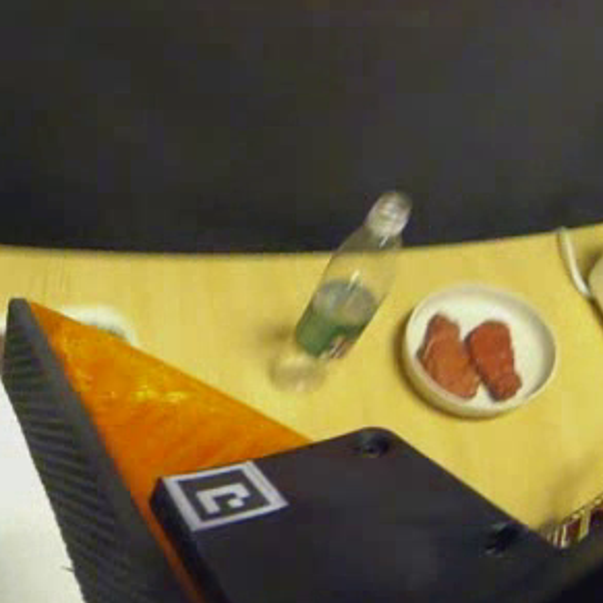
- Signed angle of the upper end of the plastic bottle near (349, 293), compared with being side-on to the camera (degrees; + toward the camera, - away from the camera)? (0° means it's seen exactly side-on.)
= 37
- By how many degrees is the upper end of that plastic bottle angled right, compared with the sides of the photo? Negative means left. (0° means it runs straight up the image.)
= 31
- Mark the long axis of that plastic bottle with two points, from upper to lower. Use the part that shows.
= (401, 193) and (286, 388)
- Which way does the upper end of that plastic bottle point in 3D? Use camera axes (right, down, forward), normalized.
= x=0.35, y=-0.71, z=-0.61
